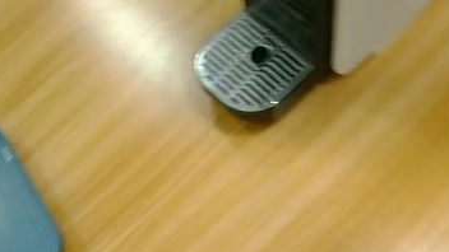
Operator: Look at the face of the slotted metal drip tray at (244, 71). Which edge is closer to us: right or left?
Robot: Right.
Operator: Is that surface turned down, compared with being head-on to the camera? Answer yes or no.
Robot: No.
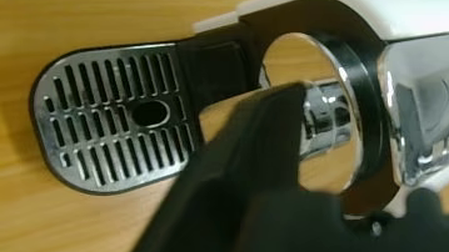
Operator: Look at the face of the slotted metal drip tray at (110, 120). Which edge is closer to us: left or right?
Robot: Left.
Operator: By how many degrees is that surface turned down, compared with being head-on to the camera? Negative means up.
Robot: 4
